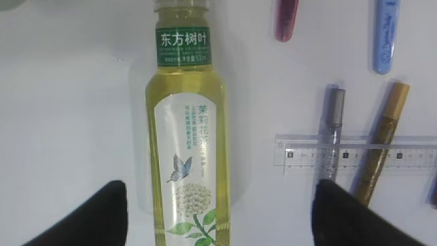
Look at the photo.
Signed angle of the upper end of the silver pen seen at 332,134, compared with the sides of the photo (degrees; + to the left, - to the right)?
-7
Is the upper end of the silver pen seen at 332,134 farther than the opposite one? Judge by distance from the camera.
No
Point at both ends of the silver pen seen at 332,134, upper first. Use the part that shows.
337,88 and 326,180
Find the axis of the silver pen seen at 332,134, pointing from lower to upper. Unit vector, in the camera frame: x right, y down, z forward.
x=0.06, y=-0.98, z=-0.19
